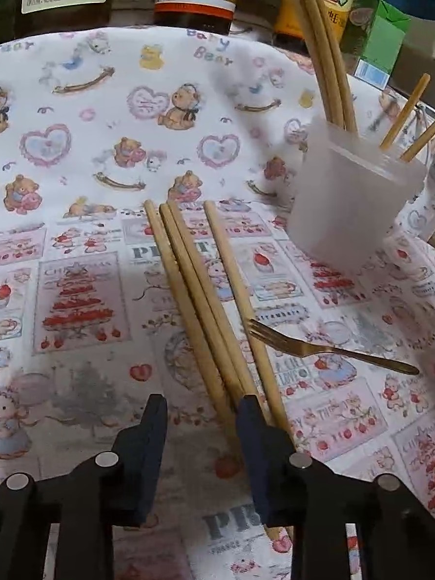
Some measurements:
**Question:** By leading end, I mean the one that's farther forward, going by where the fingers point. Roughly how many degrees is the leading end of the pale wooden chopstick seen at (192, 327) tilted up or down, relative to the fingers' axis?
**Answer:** 40 degrees up

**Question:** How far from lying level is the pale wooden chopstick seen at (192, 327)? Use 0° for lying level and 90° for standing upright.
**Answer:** 0 degrees

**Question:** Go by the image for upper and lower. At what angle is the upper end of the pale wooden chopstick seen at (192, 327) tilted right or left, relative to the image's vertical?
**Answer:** 20 degrees left

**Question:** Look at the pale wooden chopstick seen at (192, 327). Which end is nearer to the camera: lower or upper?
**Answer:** The lower end

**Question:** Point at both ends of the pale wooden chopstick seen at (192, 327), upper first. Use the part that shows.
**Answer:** (147, 200) and (239, 453)

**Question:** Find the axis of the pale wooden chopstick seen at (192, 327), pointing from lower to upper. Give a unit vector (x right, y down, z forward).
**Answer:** (-0.33, -0.72, 0.61)

